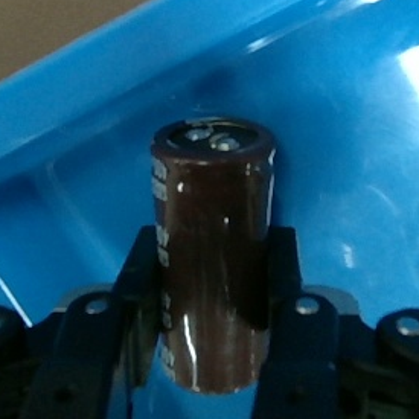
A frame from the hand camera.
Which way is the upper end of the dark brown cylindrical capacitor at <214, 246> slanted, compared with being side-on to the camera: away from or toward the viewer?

toward the viewer

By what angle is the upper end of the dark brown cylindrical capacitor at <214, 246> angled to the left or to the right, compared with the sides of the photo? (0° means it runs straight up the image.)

1° to the left

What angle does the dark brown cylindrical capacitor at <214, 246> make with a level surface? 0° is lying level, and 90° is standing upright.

1°

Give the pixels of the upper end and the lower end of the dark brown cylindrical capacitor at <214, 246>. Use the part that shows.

<213, 118> and <215, 392>

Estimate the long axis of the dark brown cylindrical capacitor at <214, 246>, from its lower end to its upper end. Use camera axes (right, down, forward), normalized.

x=-0.02, y=-0.91, z=-0.42

